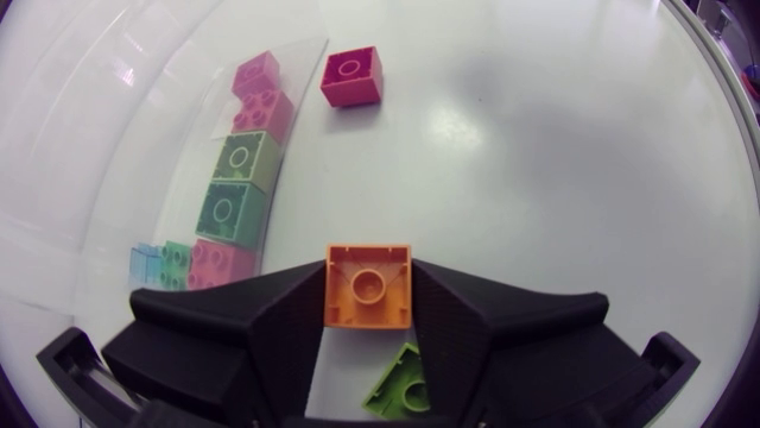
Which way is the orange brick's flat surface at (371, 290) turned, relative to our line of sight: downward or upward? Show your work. Normal (right, down, forward): [-0.02, -0.41, -0.91]
Result: up
